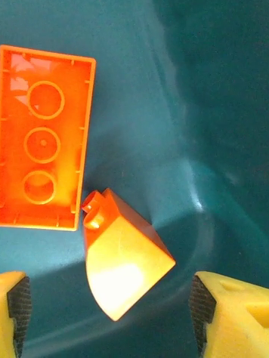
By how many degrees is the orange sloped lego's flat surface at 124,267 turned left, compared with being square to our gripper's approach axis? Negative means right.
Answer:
-5
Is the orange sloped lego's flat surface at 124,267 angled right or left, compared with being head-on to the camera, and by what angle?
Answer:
Right by 9 deg.
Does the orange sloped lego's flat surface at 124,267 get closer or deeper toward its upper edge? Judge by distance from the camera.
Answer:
Closer.
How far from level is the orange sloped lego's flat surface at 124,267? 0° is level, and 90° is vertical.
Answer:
4 deg.
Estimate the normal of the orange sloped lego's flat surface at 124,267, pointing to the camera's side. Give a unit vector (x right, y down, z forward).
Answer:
x=0.17, y=0.21, z=-0.96
